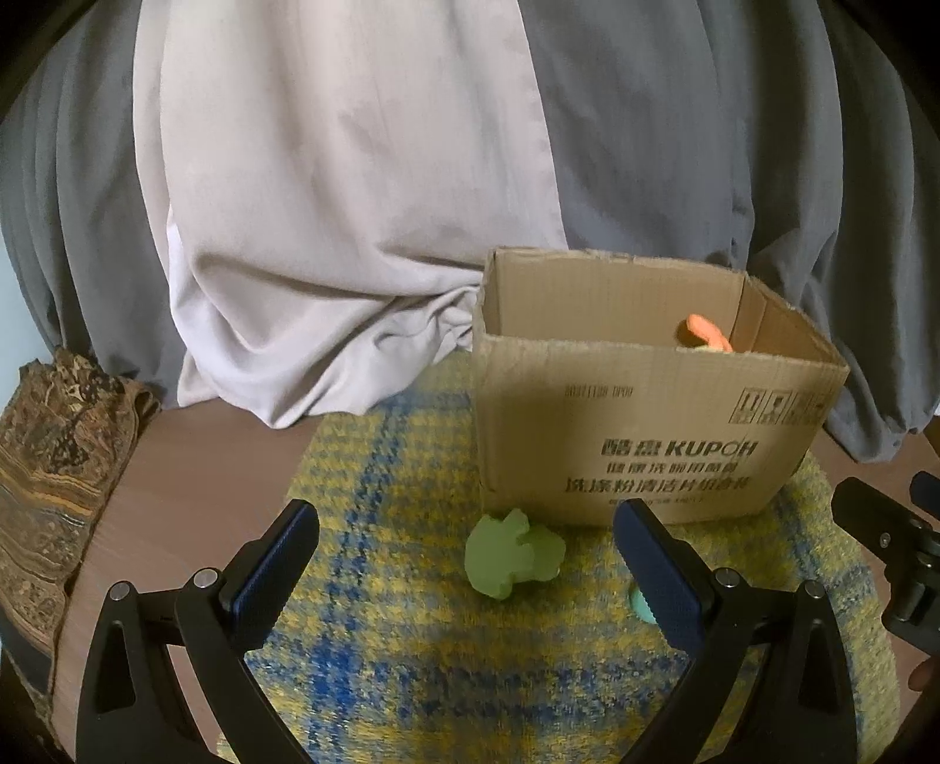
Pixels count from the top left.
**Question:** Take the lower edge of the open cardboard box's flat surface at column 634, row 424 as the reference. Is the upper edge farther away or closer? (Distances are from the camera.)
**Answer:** closer

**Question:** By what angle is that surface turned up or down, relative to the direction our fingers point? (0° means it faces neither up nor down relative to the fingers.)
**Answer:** 25 deg down

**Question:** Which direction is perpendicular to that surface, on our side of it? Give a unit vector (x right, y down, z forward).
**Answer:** [-0.13, 0.60, -0.79]

